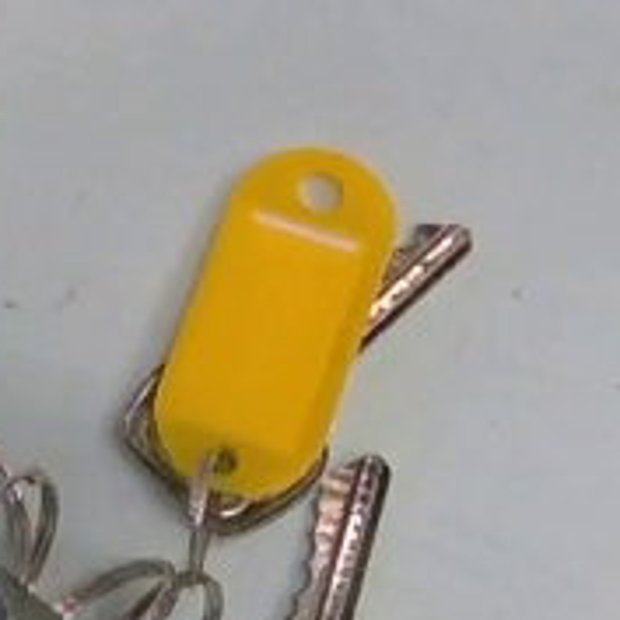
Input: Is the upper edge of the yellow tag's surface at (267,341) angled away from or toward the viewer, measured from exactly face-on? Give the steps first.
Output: Normal (right, down, forward): (0.15, -0.34, -0.93)
Result: Away
